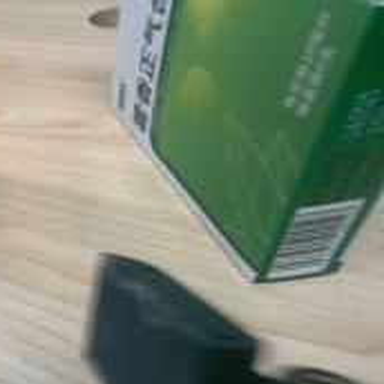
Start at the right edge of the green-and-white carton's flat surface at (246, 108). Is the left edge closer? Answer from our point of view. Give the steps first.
Normal (right, down, forward): [-0.88, 0.15, -0.45]
Result: No
